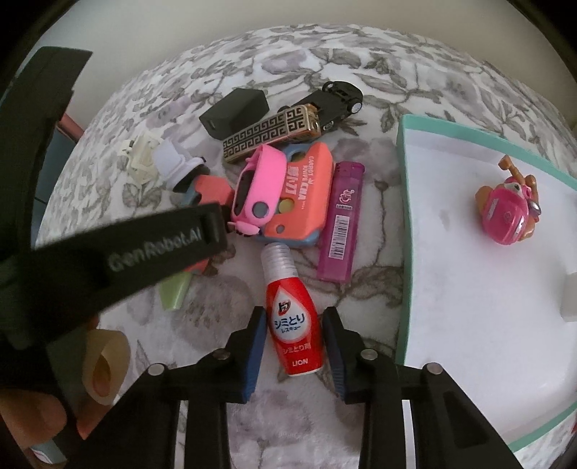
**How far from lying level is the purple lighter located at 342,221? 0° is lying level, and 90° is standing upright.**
1°.

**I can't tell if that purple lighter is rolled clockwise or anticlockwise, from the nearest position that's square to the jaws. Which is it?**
Clockwise.

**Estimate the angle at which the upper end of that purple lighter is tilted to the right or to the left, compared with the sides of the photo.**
9° right.

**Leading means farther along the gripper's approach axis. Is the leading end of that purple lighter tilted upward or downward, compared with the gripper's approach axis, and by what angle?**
64° up.

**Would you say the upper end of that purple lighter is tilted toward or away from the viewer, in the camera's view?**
Away.

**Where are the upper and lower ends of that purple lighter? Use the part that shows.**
350,161 and 331,281

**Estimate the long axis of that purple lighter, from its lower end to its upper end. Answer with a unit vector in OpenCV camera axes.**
(0.22, -0.94, 0.27)

